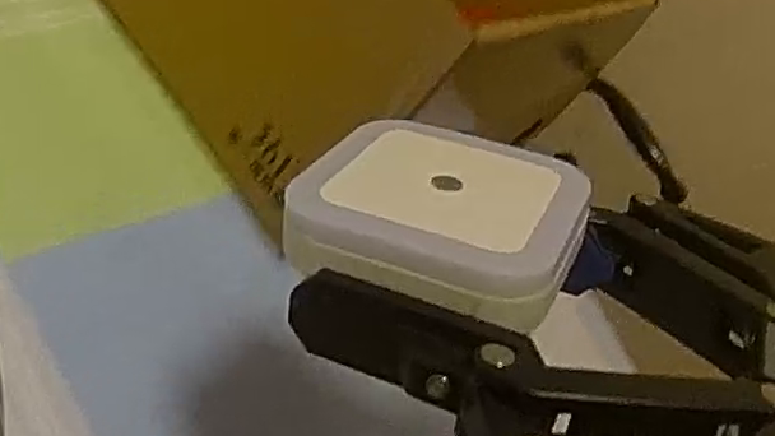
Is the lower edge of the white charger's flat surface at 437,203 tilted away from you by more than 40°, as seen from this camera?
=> Nope
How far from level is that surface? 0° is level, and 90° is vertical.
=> 37°
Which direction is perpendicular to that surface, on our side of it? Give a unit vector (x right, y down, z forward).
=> [0.07, -0.86, -0.51]
